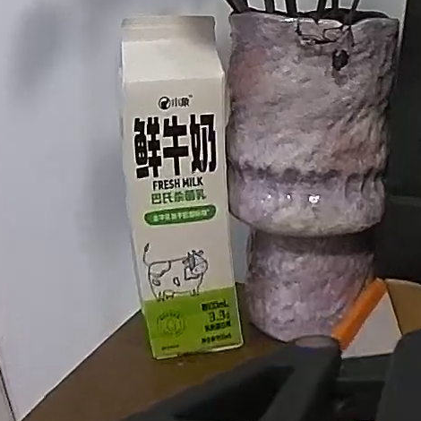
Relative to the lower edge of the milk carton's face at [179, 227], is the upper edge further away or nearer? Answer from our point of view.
Nearer
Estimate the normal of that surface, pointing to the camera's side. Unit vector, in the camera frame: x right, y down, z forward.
[0.17, 0.29, -0.94]
